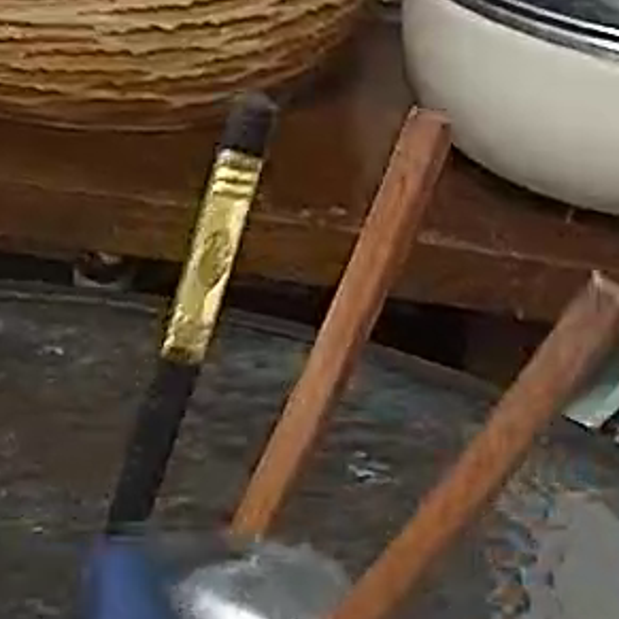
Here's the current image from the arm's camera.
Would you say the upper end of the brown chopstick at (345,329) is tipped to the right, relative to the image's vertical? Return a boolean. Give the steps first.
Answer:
Ends: upper (437,112); lower (244,542)
Result: True
